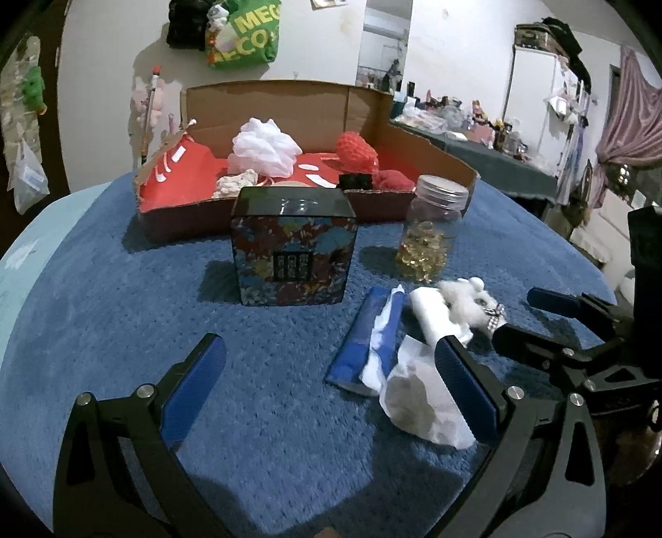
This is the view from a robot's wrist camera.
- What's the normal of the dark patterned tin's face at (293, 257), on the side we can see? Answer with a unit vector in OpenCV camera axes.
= (0.16, 0.64, -0.75)
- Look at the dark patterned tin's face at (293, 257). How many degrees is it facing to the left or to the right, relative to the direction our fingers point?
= 9 deg right
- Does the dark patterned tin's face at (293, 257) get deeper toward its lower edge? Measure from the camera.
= yes
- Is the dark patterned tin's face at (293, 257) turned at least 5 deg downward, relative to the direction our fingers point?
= yes
